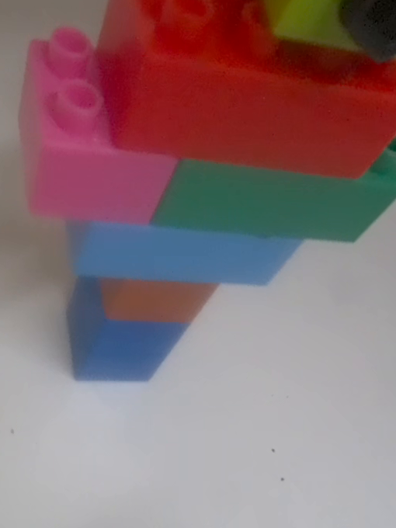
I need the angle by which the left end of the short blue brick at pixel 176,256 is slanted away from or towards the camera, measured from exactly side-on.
towards by 28°

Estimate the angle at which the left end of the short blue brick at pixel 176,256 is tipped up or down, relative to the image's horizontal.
up by 4°

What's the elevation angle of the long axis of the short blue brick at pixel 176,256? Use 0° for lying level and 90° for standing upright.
1°

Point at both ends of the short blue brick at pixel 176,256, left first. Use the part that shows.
65,248 and 296,264

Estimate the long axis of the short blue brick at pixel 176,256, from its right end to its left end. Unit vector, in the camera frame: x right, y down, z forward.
x=-0.87, y=-0.09, z=-0.49

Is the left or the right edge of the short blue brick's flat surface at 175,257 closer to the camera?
left

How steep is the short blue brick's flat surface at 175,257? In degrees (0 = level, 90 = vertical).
90°

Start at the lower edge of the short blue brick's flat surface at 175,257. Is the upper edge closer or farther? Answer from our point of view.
closer

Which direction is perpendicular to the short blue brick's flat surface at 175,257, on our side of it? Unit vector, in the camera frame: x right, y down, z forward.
x=0.25, y=0.78, z=-0.57

